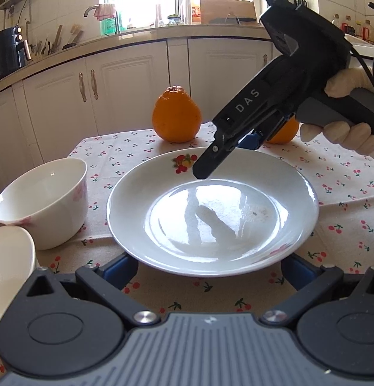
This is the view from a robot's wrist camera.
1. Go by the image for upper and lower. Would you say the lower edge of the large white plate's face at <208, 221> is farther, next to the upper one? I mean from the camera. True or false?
false
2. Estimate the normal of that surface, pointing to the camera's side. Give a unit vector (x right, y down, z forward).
[0.01, -0.80, -0.59]
